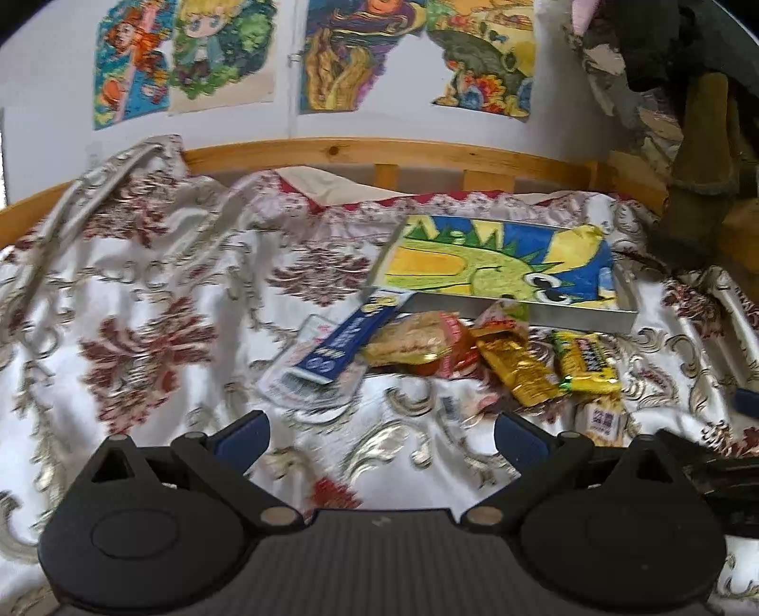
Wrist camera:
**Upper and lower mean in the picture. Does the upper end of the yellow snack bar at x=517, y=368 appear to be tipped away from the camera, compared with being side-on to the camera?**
Yep

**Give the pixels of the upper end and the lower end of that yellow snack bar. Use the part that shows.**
x=483, y=333 and x=549, y=404

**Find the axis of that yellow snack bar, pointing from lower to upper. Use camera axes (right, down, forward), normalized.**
[-0.32, -0.49, 0.81]

